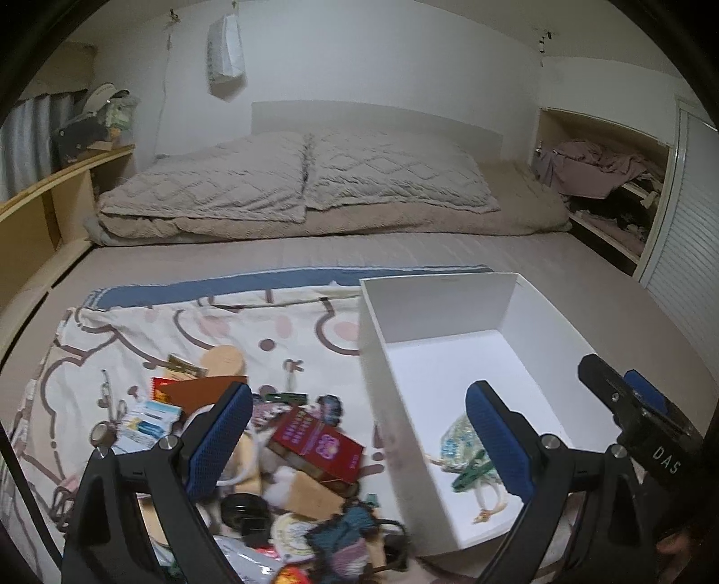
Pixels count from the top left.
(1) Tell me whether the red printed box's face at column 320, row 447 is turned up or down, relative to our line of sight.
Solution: Up.
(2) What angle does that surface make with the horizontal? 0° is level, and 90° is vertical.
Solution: 30 degrees.
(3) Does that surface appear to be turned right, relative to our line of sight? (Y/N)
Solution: Y
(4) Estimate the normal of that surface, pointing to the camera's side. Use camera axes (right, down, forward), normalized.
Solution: (0.52, -0.81, -0.28)
